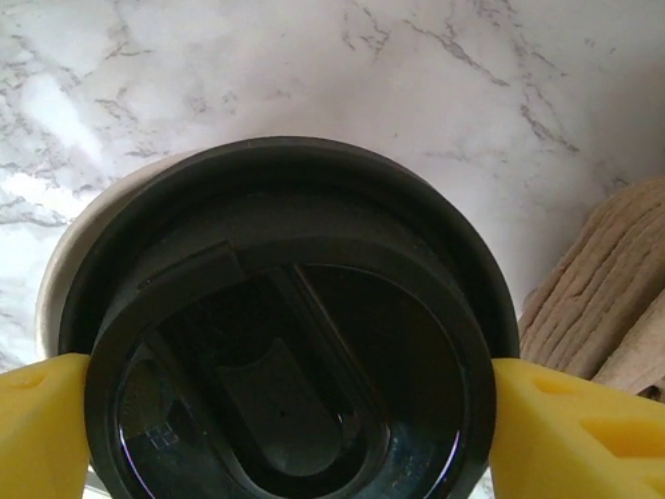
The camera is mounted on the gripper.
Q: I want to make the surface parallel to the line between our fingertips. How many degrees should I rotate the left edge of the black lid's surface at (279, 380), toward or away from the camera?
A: Turn it 4 degrees away from the camera.
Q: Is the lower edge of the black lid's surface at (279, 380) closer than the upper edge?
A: No.
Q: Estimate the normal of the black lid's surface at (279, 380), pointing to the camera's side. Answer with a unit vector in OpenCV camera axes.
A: [0.15, 0.31, -0.94]
